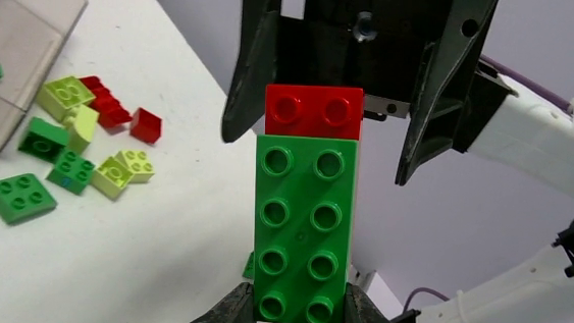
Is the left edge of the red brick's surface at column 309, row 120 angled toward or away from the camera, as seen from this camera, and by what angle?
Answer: 7 deg away from the camera
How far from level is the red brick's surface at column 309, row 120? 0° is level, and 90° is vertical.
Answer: 71 deg
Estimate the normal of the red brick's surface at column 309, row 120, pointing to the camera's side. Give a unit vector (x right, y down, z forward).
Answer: (-0.17, 0.00, -0.99)
